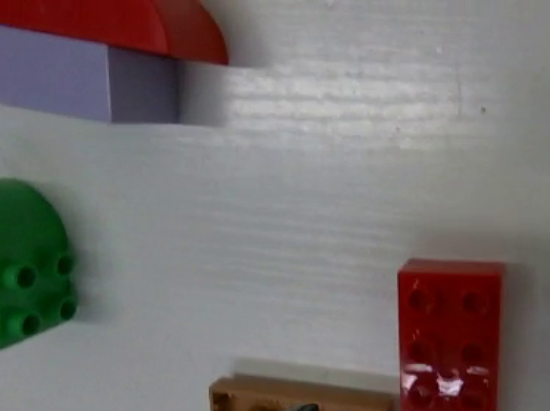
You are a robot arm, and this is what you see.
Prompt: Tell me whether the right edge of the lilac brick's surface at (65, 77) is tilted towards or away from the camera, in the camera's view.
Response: towards the camera

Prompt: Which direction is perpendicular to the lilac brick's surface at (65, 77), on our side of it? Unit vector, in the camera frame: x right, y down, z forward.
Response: (-0.40, 0.17, -0.90)

